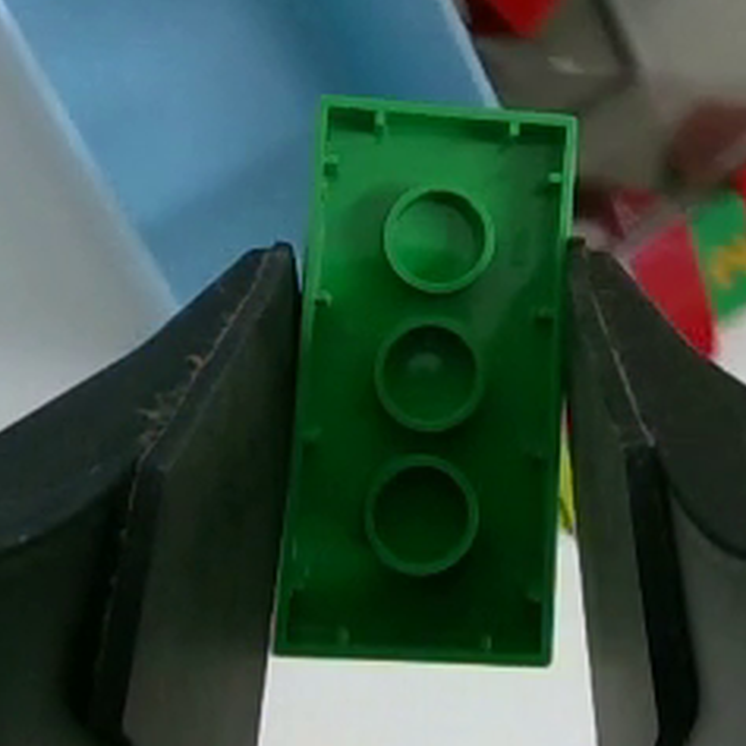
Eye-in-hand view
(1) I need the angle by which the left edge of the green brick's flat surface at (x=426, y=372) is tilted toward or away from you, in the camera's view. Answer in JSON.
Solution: {"direction": "toward", "degrees": 4}
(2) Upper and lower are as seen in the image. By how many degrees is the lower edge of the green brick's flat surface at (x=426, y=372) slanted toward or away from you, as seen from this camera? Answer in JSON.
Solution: {"direction": "toward", "degrees": 5}
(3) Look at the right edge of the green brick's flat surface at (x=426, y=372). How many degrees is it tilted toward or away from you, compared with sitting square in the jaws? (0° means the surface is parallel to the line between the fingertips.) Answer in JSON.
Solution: {"direction": "away", "degrees": 7}
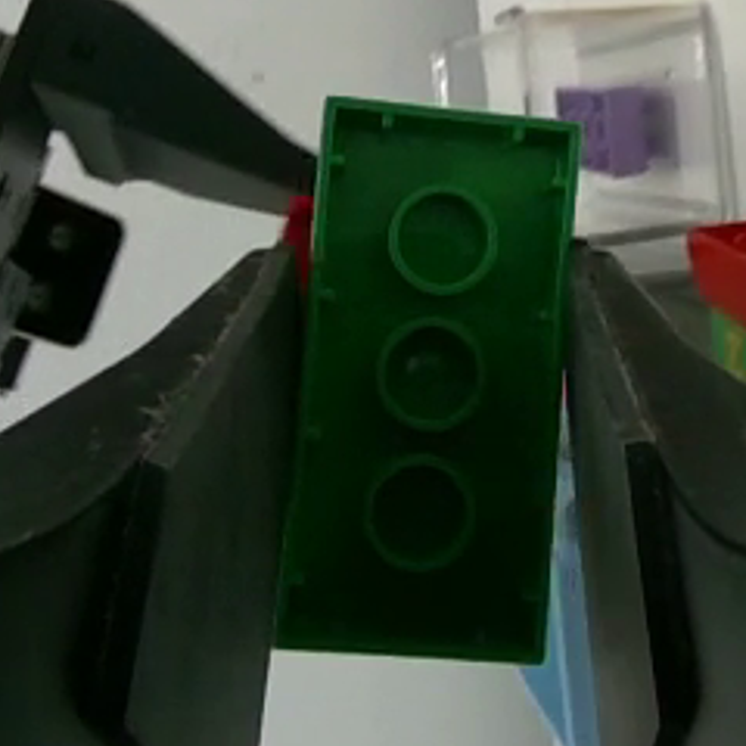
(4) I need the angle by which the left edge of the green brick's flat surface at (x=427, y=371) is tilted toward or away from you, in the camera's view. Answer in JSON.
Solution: {"direction": "toward", "degrees": 4}
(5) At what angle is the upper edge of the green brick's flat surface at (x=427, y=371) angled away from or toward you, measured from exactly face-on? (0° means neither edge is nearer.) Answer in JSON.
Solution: {"direction": "toward", "degrees": 1}
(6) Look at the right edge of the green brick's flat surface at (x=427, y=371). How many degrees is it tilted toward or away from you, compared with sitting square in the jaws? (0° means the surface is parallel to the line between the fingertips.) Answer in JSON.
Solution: {"direction": "away", "degrees": 6}
